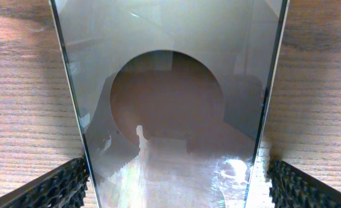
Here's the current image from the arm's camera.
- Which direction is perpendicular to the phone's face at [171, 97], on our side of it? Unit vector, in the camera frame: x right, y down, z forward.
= [-0.12, 0.42, -0.90]
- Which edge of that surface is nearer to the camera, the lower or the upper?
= upper
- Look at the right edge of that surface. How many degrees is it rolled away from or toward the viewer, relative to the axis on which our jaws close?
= toward by 3°
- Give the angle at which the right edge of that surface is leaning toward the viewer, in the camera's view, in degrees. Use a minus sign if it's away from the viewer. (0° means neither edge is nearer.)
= 7
